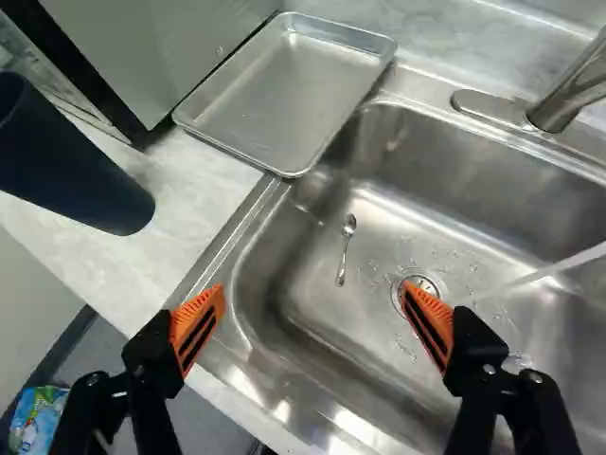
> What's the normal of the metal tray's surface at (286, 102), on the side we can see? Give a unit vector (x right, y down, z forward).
[-0.08, -0.41, -0.91]
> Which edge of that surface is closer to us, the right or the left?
Right.
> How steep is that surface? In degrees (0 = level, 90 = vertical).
2 degrees.
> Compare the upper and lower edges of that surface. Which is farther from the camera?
Upper.
